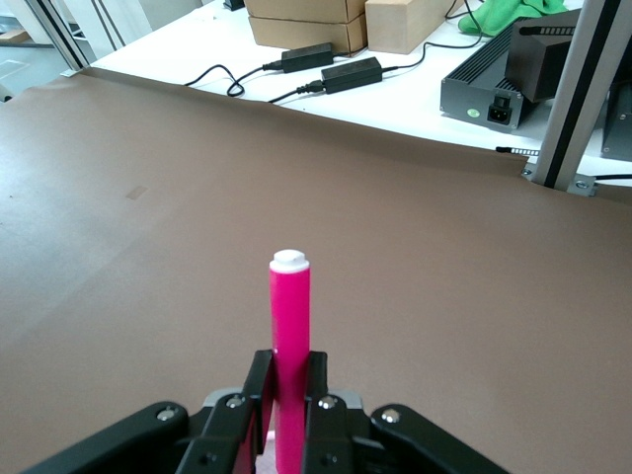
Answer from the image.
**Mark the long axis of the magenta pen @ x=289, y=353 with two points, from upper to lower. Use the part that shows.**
x=289, y=250 and x=289, y=473

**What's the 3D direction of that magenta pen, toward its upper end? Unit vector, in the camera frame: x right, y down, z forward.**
[0.02, -0.97, -0.23]

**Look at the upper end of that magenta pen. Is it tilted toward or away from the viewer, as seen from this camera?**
toward the viewer

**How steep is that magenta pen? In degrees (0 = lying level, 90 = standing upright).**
55°

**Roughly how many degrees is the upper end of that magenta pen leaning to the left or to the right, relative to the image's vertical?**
0°

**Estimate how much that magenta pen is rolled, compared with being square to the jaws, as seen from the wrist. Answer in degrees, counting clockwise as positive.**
2

